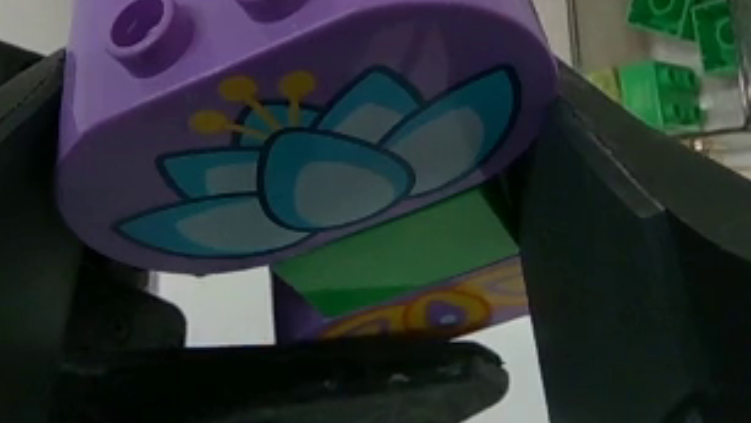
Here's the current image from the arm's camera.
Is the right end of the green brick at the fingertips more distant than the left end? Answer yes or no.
No.
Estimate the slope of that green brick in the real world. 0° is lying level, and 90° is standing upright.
28°.
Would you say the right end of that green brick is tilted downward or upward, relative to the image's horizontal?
Upward.
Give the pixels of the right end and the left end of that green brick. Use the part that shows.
(506, 220) and (280, 298)
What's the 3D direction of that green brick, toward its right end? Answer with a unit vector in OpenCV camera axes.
(0.90, -0.32, -0.31)
